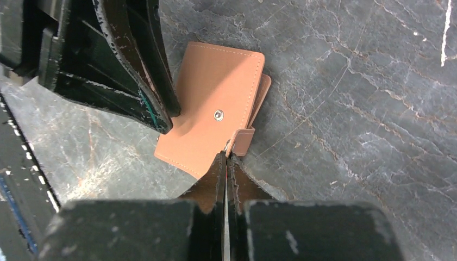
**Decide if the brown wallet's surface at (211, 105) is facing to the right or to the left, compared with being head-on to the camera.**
Left.

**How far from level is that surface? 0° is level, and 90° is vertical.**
12°.

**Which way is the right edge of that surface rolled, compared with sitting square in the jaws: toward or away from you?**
Toward.

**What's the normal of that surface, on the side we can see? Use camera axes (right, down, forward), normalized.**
x=-0.47, y=-0.05, z=-0.88

